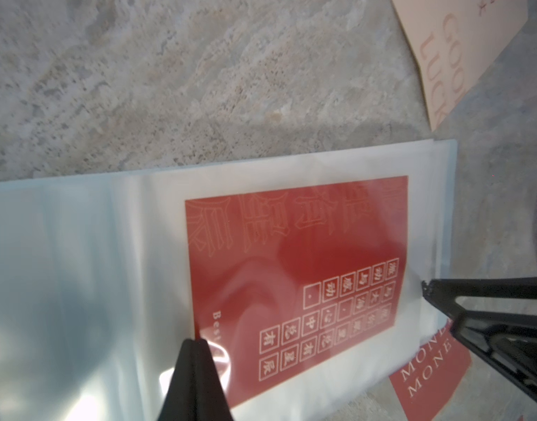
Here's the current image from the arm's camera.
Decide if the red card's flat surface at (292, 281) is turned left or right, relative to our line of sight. right
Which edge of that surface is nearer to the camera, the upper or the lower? upper
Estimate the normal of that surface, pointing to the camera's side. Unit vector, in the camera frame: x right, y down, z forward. x=0.64, y=0.08, z=-0.76
